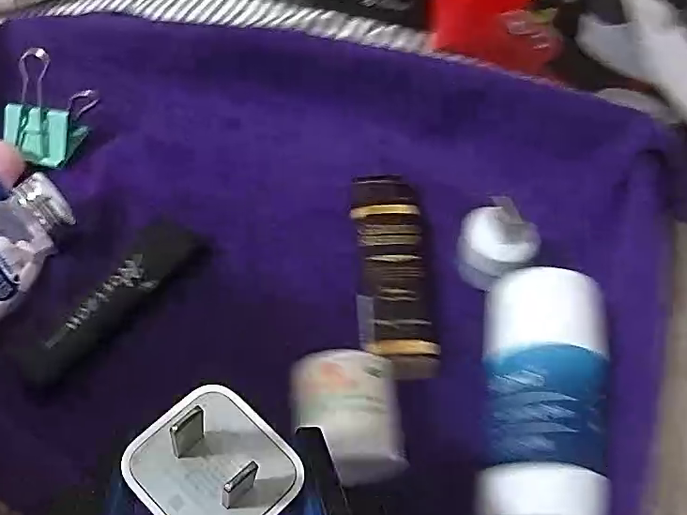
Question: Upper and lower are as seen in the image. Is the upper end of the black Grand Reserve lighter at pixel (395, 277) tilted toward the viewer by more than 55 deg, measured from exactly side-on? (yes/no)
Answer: No.

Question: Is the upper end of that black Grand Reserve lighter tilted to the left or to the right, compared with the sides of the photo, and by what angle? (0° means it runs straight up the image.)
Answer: 5 deg left.

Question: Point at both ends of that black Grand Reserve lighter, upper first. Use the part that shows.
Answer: (384, 174) and (401, 381)

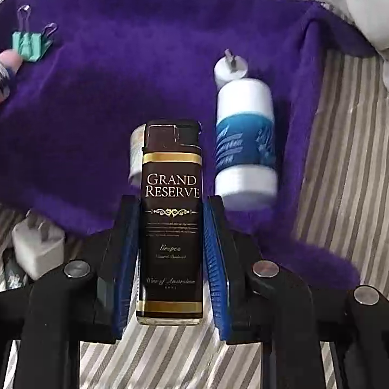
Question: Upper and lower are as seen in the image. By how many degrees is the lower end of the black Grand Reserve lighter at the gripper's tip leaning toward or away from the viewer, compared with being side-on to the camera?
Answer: 14 deg toward.

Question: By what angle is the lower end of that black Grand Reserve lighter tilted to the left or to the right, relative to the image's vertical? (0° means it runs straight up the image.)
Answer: 1 deg right.

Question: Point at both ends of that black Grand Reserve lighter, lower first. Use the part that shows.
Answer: (173, 324) and (172, 120)

